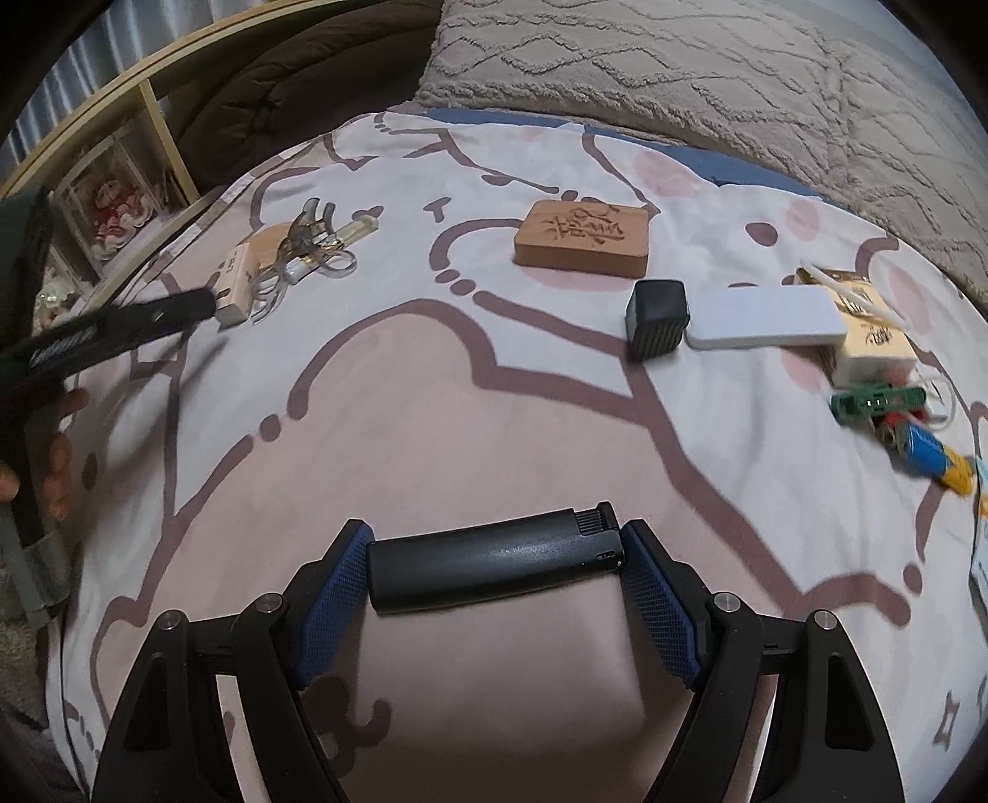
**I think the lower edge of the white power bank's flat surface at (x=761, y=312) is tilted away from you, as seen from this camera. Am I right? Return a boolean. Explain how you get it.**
Normal (right, down, forward): x=-0.42, y=-0.60, z=-0.68
Result: false

